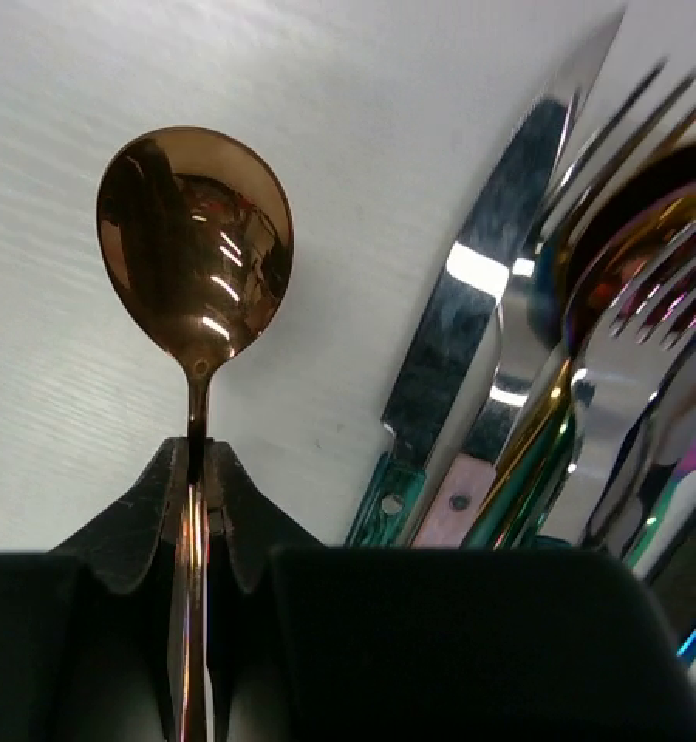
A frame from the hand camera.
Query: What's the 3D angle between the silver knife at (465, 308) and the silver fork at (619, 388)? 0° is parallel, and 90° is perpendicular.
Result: 10°
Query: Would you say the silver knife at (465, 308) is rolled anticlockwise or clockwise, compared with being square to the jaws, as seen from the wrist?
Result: clockwise
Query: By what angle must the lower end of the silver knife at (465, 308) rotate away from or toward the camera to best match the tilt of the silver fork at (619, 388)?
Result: turn it away from the camera by 7°
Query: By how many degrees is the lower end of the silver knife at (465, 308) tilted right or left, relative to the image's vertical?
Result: left by 23°
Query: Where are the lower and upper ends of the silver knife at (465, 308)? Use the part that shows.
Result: (359, 551) and (594, 8)
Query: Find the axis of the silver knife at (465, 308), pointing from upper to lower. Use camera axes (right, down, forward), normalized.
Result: x=-0.35, y=0.92, z=0.19
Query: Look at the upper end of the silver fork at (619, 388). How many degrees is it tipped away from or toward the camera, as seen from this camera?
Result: toward the camera by 13°
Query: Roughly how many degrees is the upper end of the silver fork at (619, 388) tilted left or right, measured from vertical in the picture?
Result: right by 21°
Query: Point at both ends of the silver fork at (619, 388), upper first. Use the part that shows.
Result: (684, 221) and (560, 541)
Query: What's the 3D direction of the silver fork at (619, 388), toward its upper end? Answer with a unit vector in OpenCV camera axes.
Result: x=0.21, y=-0.94, z=-0.29
